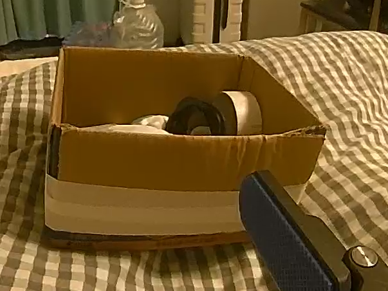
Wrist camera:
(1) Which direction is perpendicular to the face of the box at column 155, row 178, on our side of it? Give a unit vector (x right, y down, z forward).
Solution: (0.26, 0.49, -0.83)
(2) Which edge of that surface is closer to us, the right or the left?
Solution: The left edge
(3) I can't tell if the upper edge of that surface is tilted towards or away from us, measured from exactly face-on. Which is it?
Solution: Towards us
